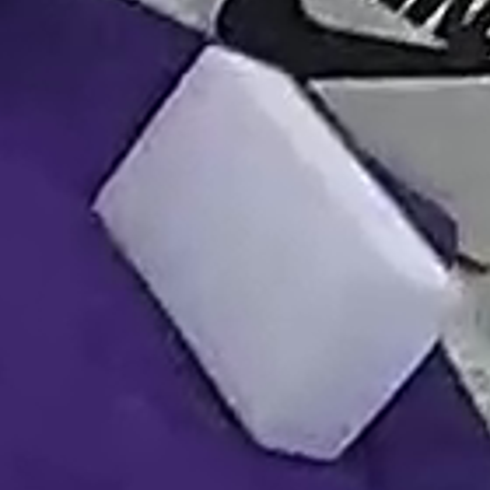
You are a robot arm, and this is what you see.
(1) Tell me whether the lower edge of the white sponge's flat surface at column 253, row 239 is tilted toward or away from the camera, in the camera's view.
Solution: toward the camera
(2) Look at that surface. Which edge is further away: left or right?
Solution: the left edge
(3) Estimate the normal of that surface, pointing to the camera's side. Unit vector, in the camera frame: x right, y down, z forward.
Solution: x=-0.55, y=-0.21, z=-0.81
